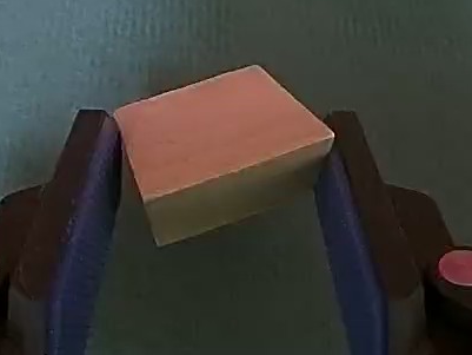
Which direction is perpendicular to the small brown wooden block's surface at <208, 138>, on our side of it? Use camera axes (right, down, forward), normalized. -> x=-0.13, y=-0.75, z=-0.65
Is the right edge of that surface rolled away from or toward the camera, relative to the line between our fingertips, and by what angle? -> 8° toward the camera
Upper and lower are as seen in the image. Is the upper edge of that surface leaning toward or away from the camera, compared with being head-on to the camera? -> Away from the camera
